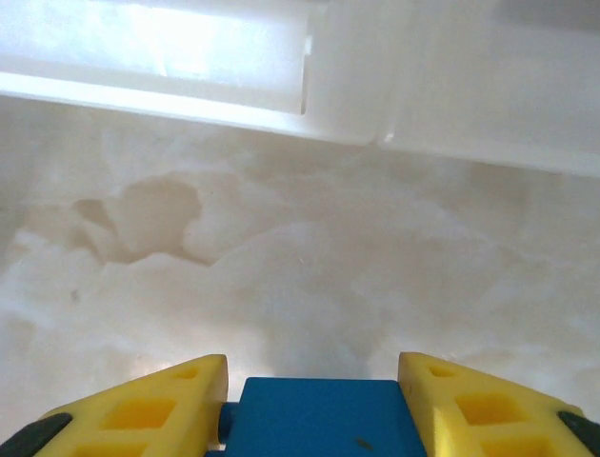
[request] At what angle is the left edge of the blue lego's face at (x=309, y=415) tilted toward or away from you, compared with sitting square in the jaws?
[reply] 1 degree toward
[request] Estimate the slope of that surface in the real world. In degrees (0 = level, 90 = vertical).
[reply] 80 degrees
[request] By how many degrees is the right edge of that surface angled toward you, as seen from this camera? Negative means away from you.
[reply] -2
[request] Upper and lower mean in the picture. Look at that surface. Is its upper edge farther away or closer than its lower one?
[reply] farther away
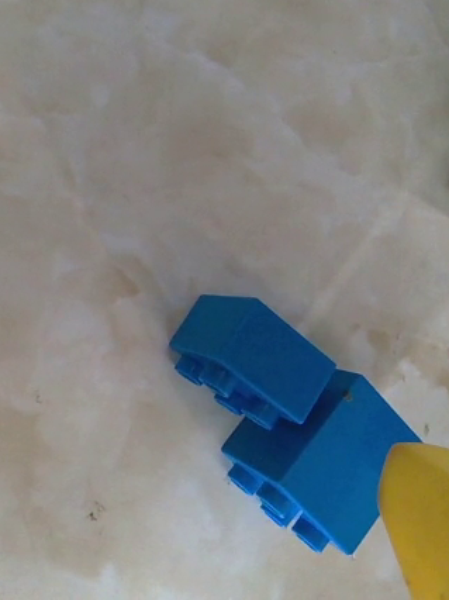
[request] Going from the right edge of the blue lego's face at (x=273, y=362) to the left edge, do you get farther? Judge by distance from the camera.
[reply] no
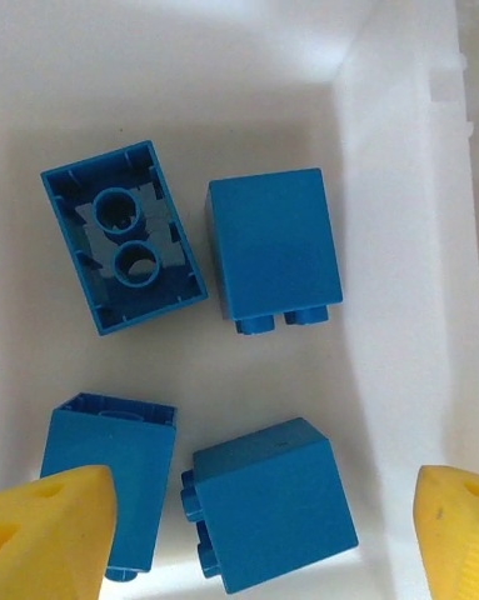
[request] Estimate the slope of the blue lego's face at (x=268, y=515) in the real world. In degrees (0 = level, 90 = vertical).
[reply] 1 degree
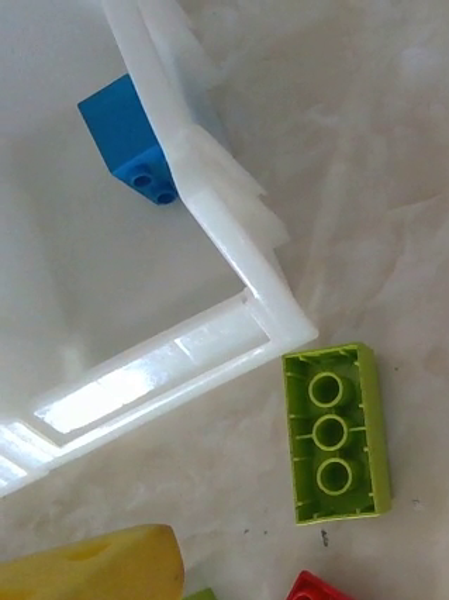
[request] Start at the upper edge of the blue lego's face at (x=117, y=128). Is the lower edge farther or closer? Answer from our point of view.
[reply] closer
